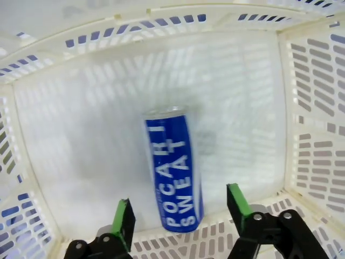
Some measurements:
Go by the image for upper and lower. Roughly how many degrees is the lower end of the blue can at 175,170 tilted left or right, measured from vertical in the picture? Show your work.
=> Ends: lower 184,232; upper 166,108
Result: 8 degrees right.
